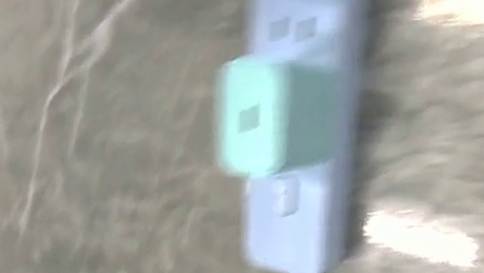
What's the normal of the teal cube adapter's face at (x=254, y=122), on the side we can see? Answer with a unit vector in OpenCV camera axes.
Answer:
[-0.60, 0.03, -0.80]
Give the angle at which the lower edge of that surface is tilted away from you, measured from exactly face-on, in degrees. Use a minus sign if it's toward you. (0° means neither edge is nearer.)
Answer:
0
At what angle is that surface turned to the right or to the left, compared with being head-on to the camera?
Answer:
Left by 36°
